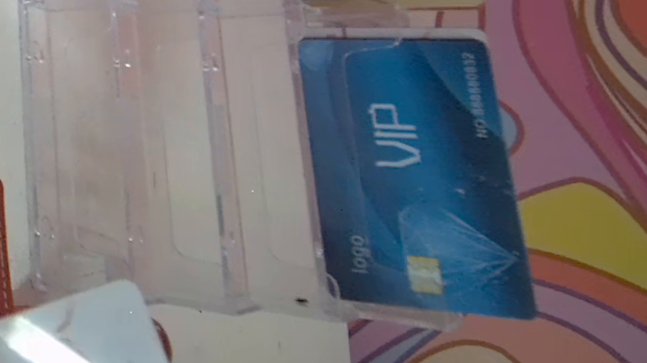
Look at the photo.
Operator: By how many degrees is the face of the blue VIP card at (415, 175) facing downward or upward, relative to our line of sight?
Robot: 0 degrees.
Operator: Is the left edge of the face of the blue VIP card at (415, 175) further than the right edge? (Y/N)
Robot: N
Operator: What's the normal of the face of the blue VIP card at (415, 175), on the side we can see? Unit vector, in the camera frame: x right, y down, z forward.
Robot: x=0.30, y=0.01, z=-0.95
